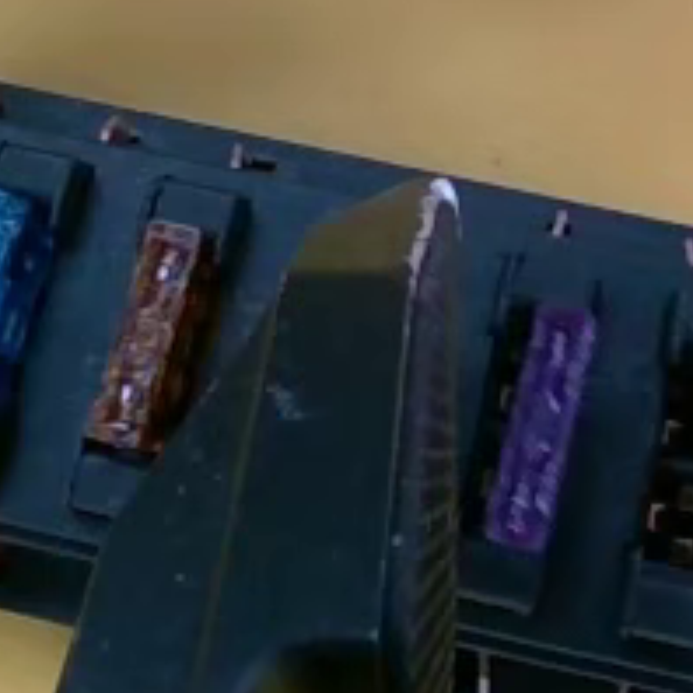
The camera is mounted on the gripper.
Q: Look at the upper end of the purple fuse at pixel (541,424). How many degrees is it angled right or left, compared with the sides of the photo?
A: 13 degrees right
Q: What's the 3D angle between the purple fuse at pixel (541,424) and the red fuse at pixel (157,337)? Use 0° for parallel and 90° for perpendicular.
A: 5 degrees
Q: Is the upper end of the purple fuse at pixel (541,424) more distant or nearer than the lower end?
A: More distant
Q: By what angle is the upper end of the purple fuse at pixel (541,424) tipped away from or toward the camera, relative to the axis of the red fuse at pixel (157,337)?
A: 2 degrees away from the camera
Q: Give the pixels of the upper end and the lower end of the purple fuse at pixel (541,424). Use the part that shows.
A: (568,305) and (513,547)
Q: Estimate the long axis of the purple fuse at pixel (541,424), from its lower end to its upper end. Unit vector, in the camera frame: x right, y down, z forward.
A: x=0.27, y=-0.94, z=0.21
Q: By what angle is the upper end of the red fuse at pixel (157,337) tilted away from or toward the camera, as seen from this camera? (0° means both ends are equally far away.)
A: 9 degrees away from the camera
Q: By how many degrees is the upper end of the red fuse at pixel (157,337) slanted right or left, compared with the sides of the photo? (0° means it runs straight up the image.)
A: 14 degrees right
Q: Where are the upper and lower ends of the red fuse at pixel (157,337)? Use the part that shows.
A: (186,225) and (128,453)
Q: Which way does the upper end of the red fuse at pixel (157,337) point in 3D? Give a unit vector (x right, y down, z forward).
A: x=0.19, y=-0.97, z=0.18
